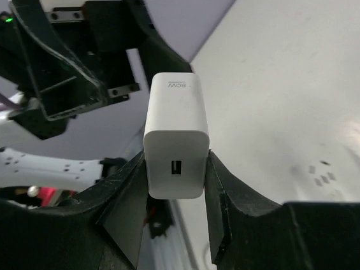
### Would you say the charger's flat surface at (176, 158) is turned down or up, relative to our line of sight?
down

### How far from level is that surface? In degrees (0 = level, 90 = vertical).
82 deg

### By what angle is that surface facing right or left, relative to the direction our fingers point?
3 deg right

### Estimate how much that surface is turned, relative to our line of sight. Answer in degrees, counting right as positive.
1

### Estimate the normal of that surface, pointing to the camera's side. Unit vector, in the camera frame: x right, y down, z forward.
x=0.02, y=0.62, z=-0.78

